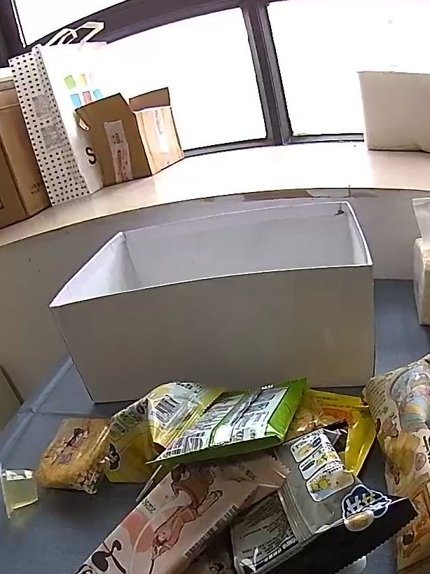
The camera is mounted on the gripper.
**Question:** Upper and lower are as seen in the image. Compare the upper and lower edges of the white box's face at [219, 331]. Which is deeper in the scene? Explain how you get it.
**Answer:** Normal (right, down, forward): x=-0.16, y=0.43, z=-0.89
Result: lower

